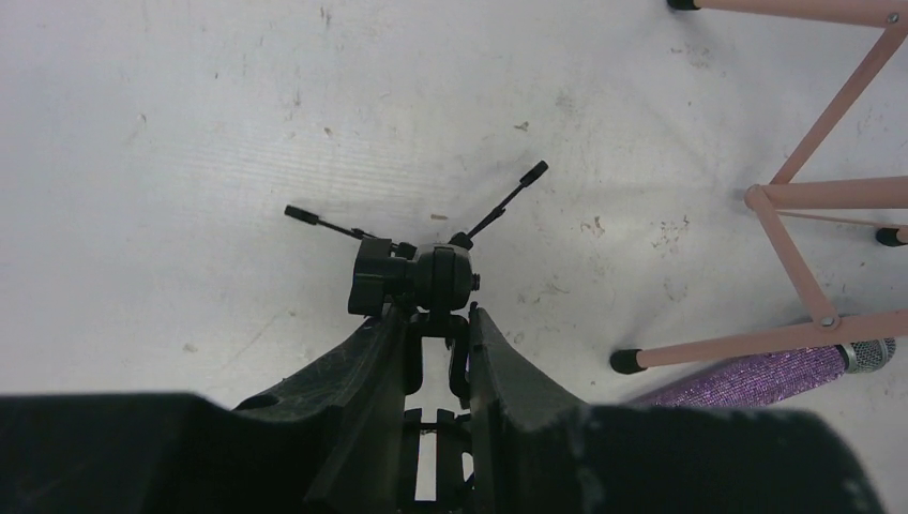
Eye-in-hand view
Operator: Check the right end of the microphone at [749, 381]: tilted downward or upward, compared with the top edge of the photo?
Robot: up
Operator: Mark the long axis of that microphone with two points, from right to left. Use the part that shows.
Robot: [900, 351] and [630, 406]
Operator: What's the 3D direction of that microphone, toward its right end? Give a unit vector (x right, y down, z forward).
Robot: (0.98, -0.19, 0.01)
